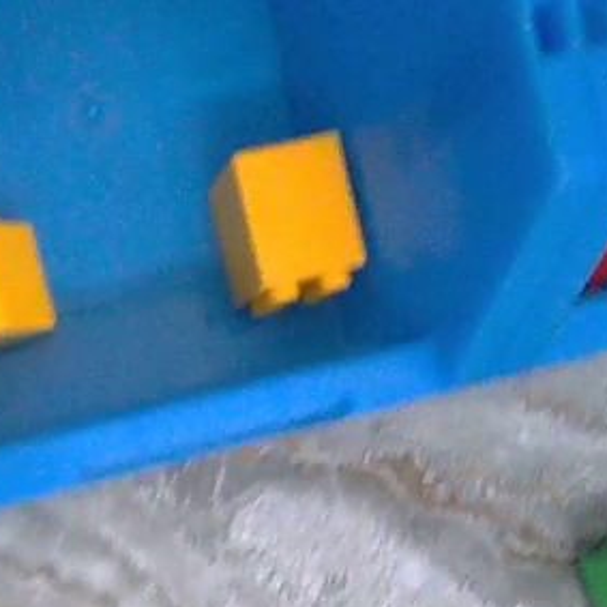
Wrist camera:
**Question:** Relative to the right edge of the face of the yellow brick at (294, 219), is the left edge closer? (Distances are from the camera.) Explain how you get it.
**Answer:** Normal (right, down, forward): [0.37, -0.18, -0.91]
Result: yes

